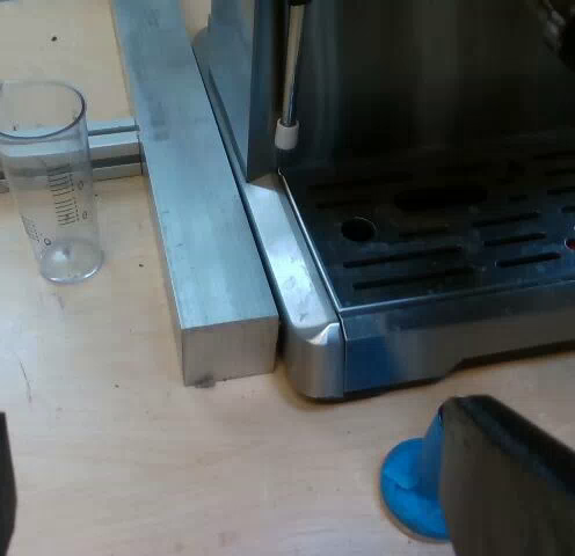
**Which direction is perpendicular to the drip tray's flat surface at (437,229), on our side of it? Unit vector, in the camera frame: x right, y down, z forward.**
x=0.09, y=-0.66, z=-0.75

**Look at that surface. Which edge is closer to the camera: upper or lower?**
Lower

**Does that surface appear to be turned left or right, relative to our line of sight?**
Right

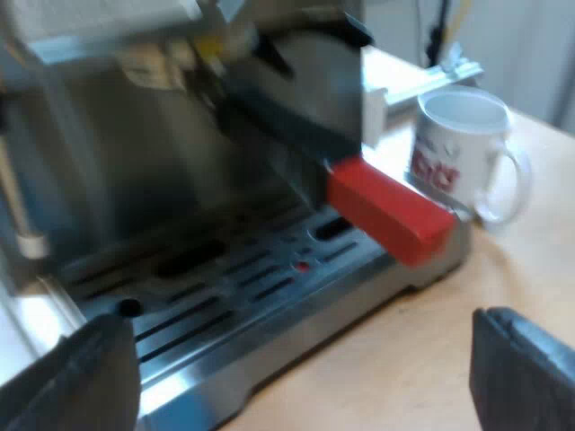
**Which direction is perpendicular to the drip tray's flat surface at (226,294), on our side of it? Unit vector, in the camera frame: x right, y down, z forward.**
x=0.07, y=-0.78, z=-0.63

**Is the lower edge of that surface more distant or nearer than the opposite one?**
Nearer

